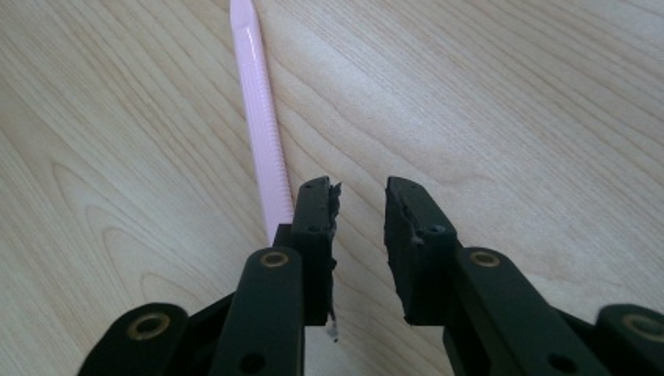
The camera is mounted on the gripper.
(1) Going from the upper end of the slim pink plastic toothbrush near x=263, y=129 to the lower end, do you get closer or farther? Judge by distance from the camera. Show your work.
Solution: Ends: lower x=283, y=242; upper x=240, y=0
Axis, upper to lower (right, down, forward): x=0.20, y=0.97, z=-0.11
Result: Closer.
